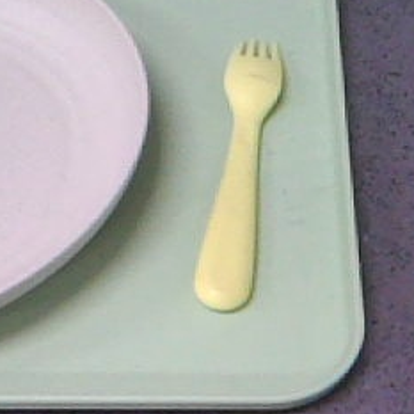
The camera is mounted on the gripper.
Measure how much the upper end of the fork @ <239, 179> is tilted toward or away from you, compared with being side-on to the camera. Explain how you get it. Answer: Ends: upper <259, 41>; lower <221, 310>
Axis, lower to upper (right, down, forward): [0.12, -0.74, 0.66]
Result: Away by 45 deg.
